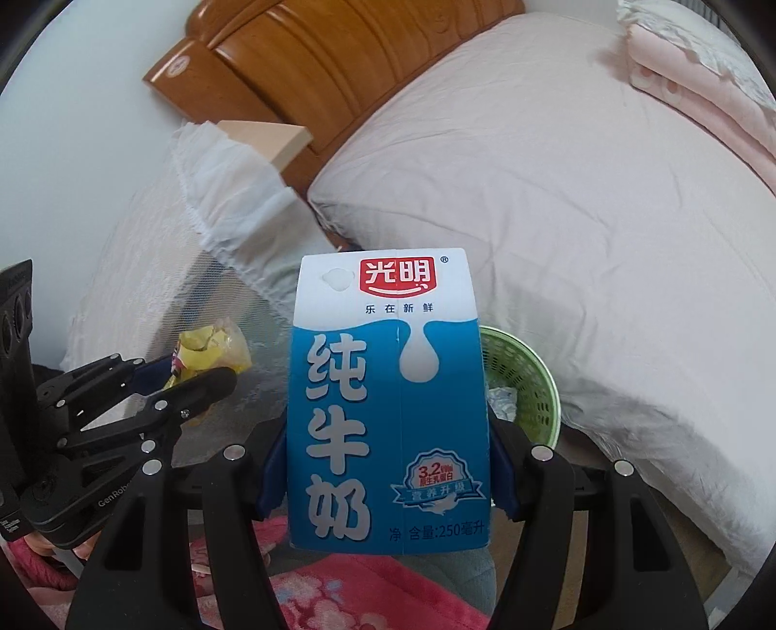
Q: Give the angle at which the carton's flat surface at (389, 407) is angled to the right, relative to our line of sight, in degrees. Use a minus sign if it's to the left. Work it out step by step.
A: Normal (right, down, forward): [-0.05, -0.40, -0.91]
Result: -2
